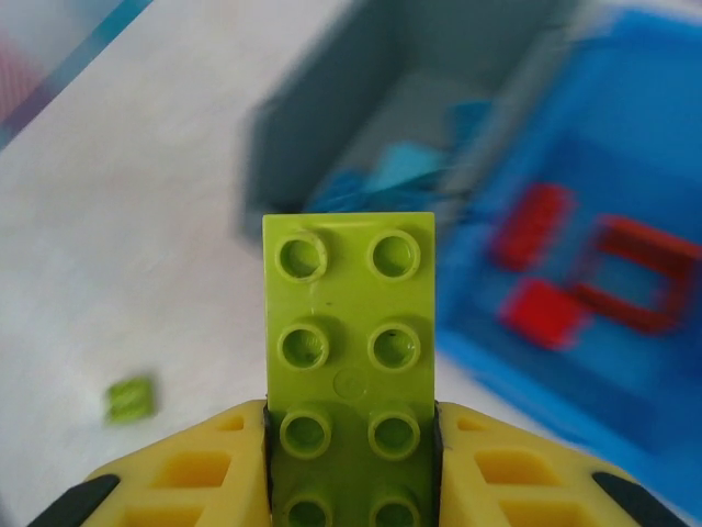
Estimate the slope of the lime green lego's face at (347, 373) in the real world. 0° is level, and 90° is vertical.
23 deg
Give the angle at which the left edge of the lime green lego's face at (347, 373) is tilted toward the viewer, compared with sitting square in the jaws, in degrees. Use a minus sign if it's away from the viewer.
-1
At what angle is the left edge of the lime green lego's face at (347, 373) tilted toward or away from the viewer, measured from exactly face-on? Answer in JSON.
{"direction": "away", "degrees": 2}
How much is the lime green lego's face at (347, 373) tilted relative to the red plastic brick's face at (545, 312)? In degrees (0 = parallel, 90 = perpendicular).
20 deg
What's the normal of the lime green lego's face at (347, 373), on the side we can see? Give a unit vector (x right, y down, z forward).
x=-0.02, y=-0.01, z=-1.00
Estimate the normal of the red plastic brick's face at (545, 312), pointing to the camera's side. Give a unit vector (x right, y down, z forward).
x=-0.22, y=-0.28, z=-0.93
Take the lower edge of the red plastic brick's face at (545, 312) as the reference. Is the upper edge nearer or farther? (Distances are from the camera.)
Farther
